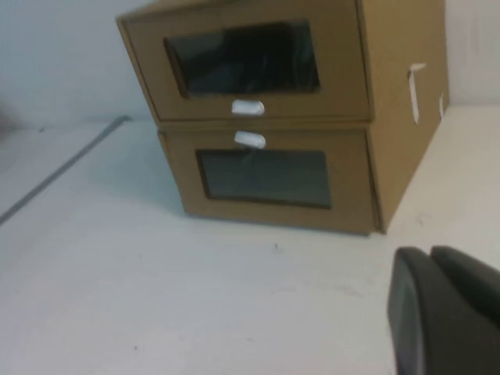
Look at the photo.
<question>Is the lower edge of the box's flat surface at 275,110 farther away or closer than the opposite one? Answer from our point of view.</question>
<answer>farther away</answer>
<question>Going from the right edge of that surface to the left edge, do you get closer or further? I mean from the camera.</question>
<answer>further</answer>
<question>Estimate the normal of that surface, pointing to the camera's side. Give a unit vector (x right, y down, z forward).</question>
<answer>x=-0.45, y=0.57, z=-0.68</answer>
